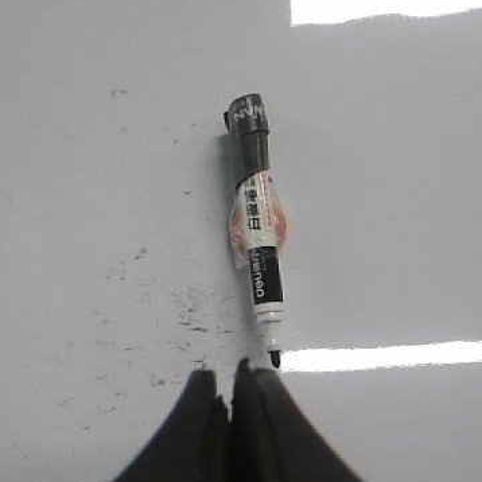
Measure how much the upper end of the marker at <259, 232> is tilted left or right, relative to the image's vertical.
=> 6 deg left
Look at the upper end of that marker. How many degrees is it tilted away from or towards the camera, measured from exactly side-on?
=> 14 deg away from the camera
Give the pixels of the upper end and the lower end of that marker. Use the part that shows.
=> <245, 95> and <273, 367>
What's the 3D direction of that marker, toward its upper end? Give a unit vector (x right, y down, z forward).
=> [-0.09, -0.97, 0.22]
